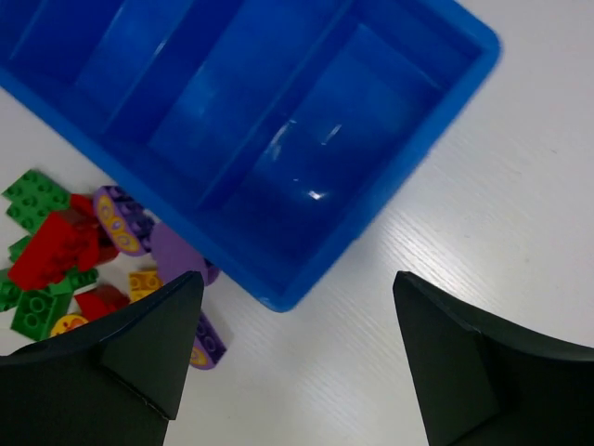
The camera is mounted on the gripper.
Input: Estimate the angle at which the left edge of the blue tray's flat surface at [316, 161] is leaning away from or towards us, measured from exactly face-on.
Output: 5 degrees away.
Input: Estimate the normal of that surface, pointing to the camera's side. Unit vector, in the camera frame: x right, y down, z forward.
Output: (-0.13, 0.10, -0.99)
